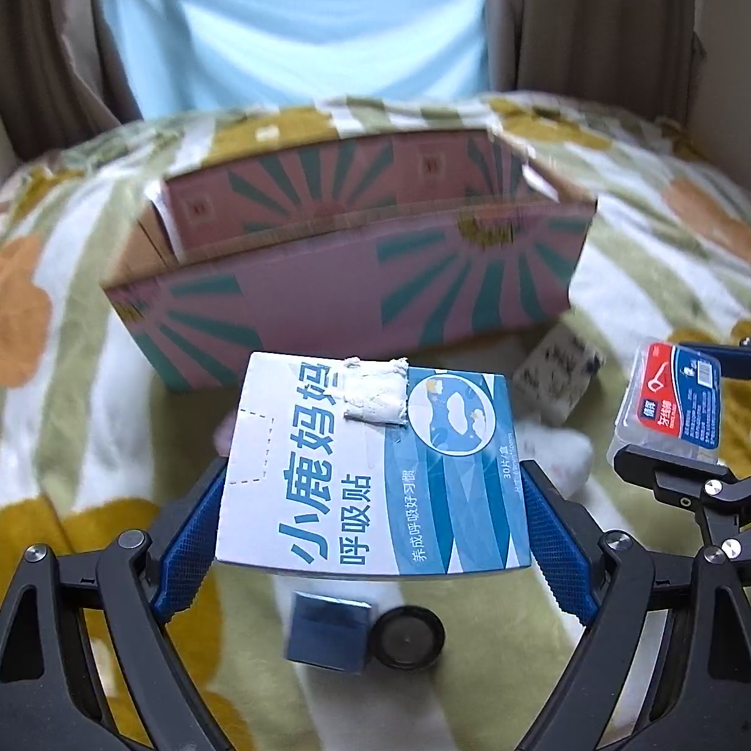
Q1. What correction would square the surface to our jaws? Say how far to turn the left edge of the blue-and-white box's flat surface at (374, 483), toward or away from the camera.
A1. Turn it away from the camera by 7 deg.

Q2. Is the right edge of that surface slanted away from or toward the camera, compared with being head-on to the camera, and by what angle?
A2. Away by 8 deg.

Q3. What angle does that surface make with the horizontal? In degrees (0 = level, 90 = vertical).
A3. 9 deg.

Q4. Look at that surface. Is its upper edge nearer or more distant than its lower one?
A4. More distant.

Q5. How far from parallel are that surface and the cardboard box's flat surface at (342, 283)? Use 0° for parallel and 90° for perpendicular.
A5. 82 deg.

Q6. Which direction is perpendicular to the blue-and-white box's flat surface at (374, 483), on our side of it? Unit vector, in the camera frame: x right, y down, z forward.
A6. (0.14, -0.54, -0.83)

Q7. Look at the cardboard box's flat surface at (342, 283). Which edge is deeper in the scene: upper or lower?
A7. Lower.

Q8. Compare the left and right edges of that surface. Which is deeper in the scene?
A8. Right.

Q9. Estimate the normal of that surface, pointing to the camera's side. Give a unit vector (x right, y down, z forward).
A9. (0.22, 0.75, -0.62)

